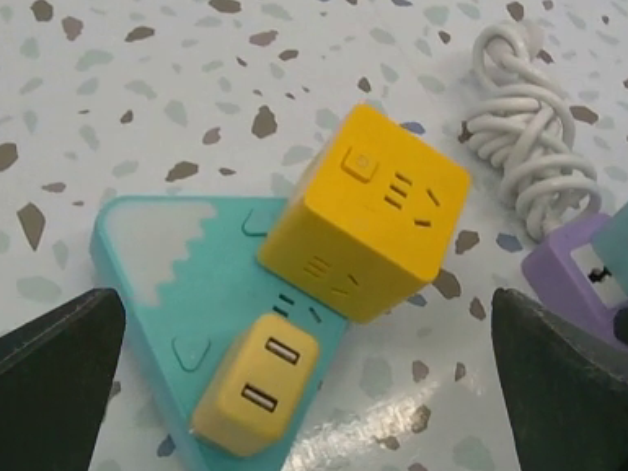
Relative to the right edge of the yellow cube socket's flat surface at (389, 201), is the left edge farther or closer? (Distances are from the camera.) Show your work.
Normal (right, down, forward): [0.36, -0.37, -0.86]
Result: closer
